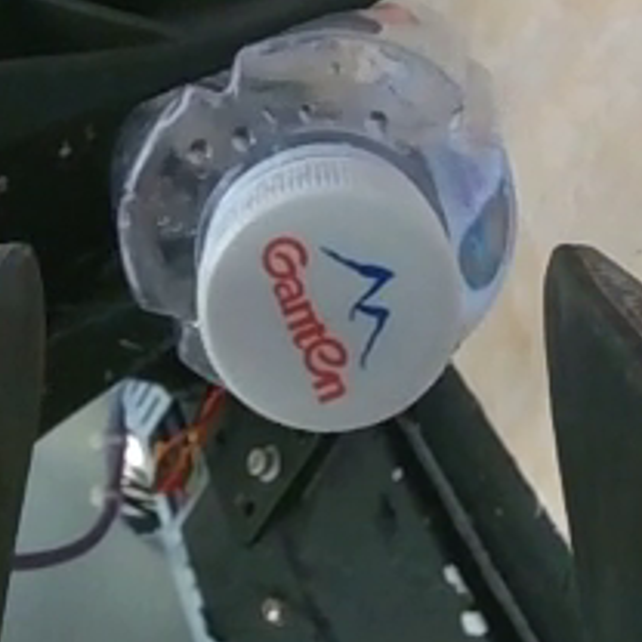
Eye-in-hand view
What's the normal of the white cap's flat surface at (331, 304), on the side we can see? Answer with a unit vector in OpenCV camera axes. [-0.01, 0.31, -0.95]
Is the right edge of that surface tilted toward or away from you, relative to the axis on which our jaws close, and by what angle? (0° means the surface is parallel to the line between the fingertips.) Toward by 1°.
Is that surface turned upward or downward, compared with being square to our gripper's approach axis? Up.
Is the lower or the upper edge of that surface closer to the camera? Upper.
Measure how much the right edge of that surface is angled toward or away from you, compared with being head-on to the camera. 0°.
